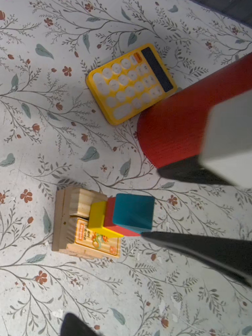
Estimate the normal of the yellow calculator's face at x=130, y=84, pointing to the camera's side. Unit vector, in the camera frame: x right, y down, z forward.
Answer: (0.71, -0.25, -0.66)
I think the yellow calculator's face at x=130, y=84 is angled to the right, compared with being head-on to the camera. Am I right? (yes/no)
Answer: yes
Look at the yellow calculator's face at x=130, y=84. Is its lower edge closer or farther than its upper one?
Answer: closer
